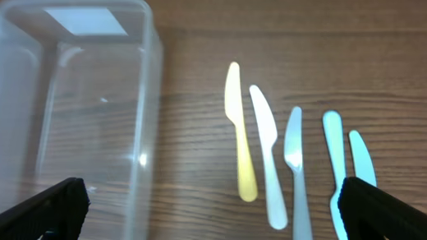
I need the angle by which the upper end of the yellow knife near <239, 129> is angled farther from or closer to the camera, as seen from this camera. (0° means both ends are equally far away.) 5 degrees farther from the camera
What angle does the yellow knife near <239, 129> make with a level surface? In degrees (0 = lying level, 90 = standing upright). 0 degrees
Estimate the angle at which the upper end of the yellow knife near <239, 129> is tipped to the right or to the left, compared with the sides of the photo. 9 degrees to the left
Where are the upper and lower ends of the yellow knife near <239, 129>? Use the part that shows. <228, 62> and <250, 201>
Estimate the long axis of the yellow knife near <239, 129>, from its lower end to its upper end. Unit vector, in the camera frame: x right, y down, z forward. (-0.13, -0.98, 0.13)
